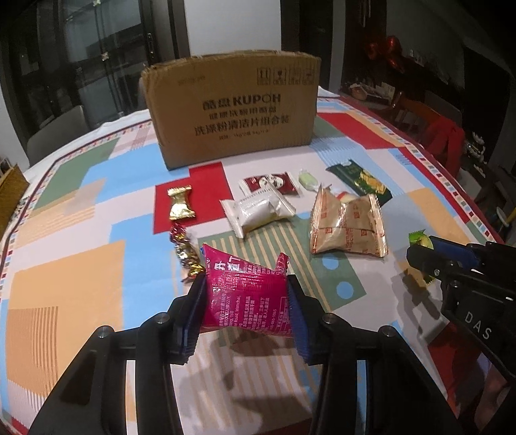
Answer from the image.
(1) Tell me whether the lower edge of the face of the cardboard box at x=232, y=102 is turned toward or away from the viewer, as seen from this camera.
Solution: Away
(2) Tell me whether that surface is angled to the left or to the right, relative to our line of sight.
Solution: Right
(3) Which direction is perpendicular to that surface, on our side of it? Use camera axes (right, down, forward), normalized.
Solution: (0.30, 0.74, -0.60)
